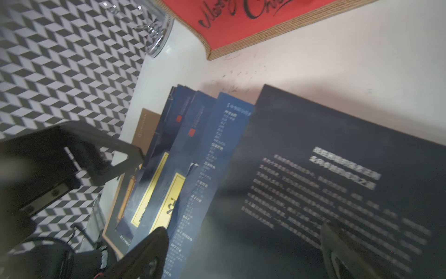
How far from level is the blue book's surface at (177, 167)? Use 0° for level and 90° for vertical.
14°
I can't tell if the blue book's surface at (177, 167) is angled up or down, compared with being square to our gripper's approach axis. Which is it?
up
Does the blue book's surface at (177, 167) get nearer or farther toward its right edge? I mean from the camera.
nearer
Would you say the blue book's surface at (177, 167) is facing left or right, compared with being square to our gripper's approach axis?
left
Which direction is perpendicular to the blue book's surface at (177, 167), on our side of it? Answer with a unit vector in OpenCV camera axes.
[-0.48, -0.18, -0.86]
